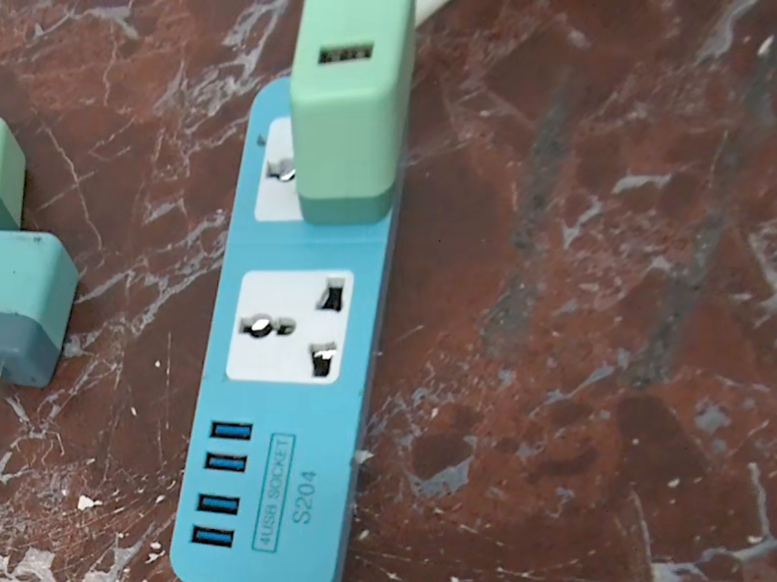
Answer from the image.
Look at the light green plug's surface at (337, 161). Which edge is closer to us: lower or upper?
The upper edge.

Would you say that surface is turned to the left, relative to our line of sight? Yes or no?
Yes.

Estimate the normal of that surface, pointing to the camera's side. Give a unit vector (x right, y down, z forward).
[-0.13, 0.84, -0.53]

